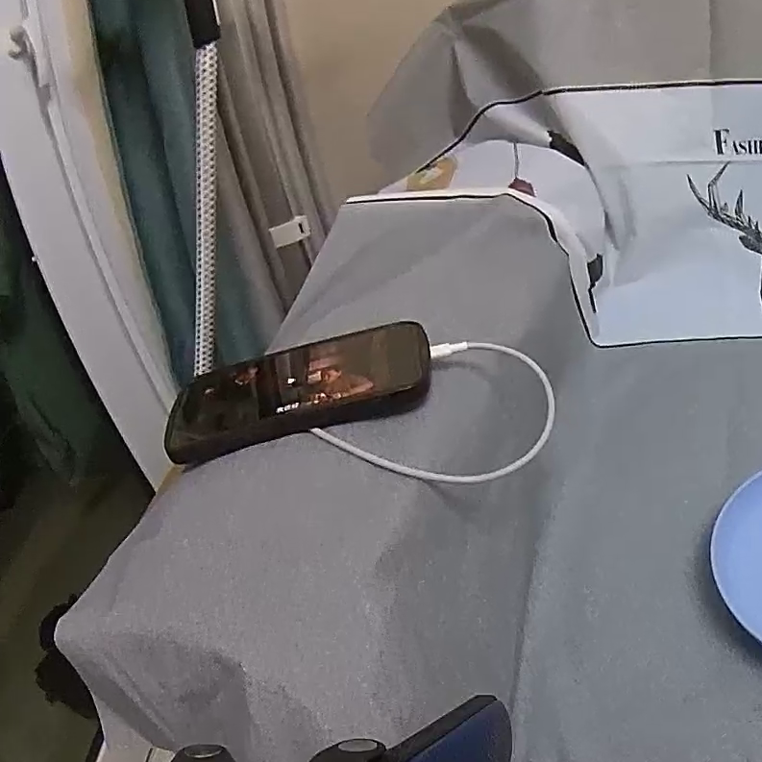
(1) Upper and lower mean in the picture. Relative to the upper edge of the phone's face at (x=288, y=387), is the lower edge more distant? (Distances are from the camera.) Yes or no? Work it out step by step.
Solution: Normal (right, down, forward): [-0.22, -0.81, -0.55]
Result: no
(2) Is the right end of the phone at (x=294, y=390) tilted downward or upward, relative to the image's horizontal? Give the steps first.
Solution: Ends: right (x=432, y=358); left (x=161, y=428)
Result: upward
